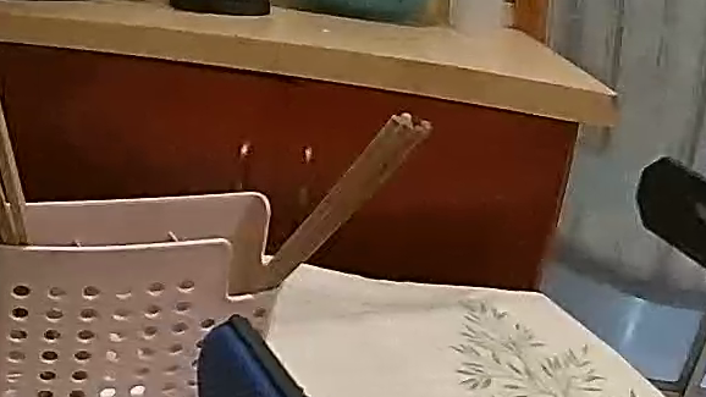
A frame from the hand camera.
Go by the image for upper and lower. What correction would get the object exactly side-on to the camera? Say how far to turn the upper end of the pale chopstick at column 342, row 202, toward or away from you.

Turn it 31° away from me.

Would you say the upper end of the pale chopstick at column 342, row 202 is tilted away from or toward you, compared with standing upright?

Toward me.

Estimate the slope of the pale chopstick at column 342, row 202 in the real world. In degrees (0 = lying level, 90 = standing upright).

57°.

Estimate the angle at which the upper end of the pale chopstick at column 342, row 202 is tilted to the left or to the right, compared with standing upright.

30° to the right.

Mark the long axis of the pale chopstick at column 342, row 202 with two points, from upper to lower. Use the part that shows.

column 420, row 113 and column 259, row 287

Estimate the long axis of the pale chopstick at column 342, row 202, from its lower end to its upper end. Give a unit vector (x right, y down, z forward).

(0.62, -0.62, -0.48)

